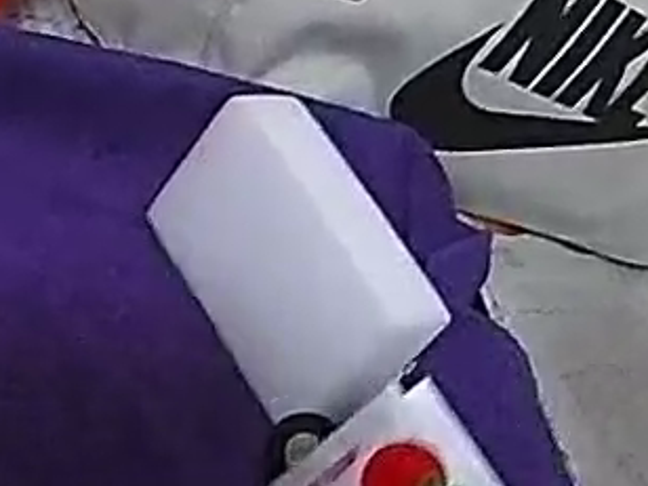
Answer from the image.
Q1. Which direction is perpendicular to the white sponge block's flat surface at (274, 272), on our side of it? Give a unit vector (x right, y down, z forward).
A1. (-0.56, 0.05, -0.83)

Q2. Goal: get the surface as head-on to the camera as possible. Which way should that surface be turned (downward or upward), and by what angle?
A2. turn it up by 5°

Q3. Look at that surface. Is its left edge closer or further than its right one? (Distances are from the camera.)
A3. further

